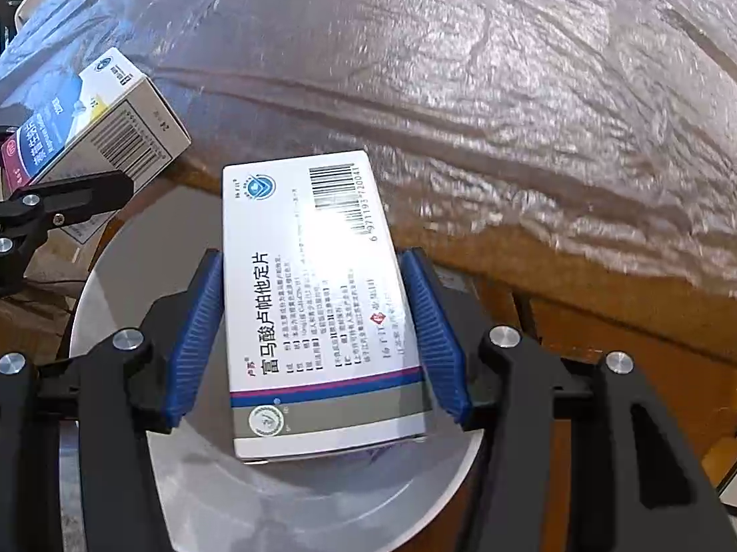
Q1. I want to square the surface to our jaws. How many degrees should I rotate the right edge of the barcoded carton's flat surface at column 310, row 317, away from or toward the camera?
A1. Turn it 1 degree away from the camera

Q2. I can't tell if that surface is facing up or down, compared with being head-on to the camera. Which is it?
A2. Up

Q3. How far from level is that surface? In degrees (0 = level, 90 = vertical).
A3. 16 degrees

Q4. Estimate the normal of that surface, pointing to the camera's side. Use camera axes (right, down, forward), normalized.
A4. [0.09, -0.38, -0.92]

